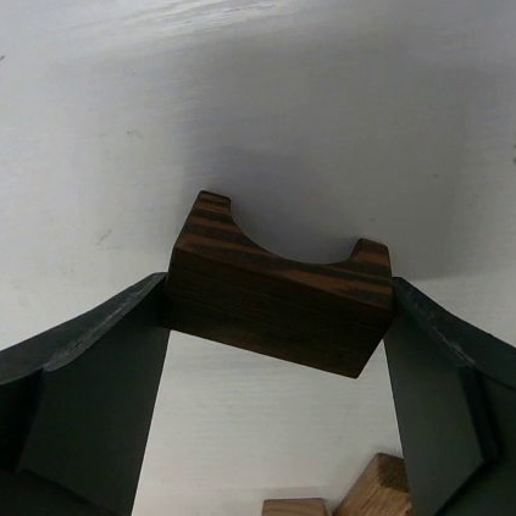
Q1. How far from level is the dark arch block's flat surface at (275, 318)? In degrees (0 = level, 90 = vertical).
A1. 3 deg.

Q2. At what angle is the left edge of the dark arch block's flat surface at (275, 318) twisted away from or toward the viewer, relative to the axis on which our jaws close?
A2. 5 deg away from the viewer.

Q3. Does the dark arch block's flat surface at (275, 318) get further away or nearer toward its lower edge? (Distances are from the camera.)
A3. Further away.

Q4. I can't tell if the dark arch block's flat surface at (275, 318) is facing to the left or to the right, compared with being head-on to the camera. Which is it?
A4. To the left.

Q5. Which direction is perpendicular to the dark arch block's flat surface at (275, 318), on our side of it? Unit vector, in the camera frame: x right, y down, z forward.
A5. [-0.16, 0.53, -0.83]

